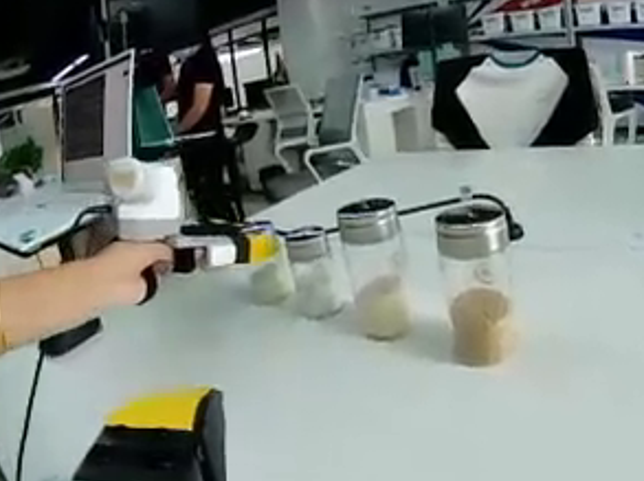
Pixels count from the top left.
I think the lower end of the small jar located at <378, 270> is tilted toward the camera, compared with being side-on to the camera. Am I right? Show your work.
Ends: lower <390, 340>; upper <368, 200>
Axis, upper to lower (right, down, forward): (0.16, 0.94, 0.30)
Result: No.
